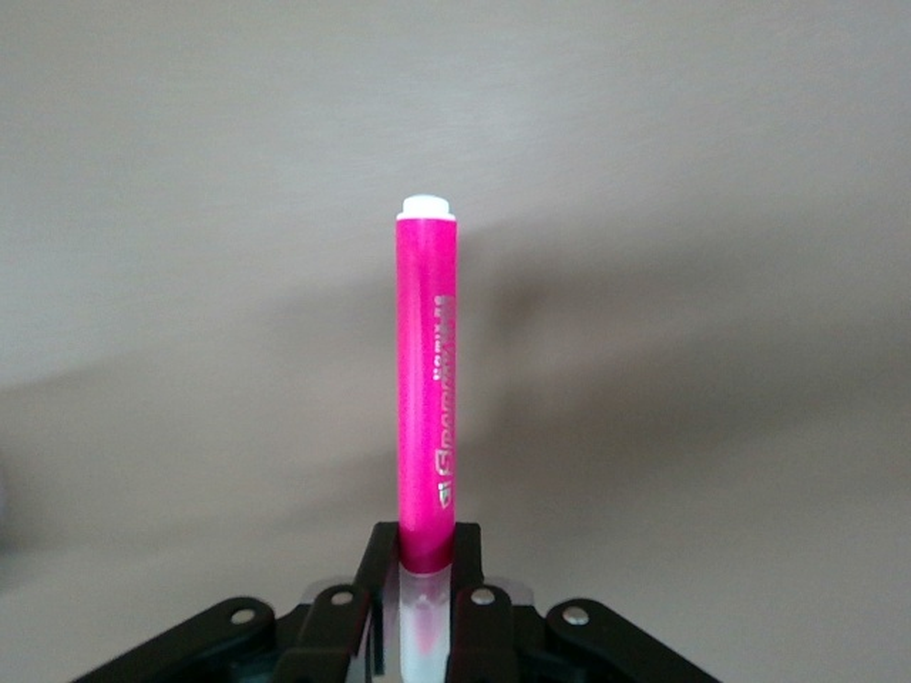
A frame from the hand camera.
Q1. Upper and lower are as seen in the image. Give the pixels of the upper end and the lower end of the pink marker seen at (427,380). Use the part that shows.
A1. (428,195) and (426,572)

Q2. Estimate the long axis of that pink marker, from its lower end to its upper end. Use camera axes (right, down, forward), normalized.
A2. x=0.01, y=-0.99, z=-0.16

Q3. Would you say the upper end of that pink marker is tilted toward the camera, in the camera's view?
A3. yes

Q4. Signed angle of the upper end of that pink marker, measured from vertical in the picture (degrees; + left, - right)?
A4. 0

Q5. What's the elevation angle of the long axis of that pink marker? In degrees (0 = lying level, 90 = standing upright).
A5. 5°

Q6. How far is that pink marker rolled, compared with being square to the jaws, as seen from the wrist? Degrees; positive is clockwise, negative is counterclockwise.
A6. 2

